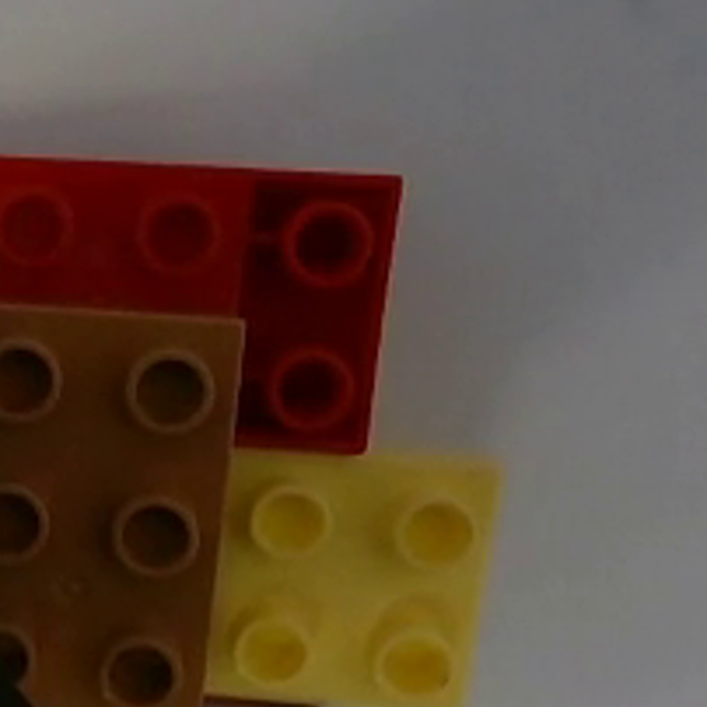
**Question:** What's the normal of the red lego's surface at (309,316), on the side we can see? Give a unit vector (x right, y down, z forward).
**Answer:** x=0.21, y=0.05, z=-0.98

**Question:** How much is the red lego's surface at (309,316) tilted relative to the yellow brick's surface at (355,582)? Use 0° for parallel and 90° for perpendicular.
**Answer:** 6 degrees

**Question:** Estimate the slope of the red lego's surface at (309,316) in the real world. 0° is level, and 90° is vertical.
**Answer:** 7 degrees

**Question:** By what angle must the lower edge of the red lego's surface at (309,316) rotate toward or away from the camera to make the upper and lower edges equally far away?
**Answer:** turn it 1 degree toward the camera

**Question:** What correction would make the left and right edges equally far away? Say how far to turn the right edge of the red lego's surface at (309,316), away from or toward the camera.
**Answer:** turn it 11 degrees toward the camera

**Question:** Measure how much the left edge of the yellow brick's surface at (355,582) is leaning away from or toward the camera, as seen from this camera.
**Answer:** 18 degrees toward the camera

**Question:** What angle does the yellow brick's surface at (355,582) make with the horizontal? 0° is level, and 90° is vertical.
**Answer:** 5 degrees

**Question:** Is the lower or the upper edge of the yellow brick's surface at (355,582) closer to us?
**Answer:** the upper edge

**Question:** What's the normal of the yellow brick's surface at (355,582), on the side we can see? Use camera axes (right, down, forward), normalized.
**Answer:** x=0.30, y=0.09, z=-0.95

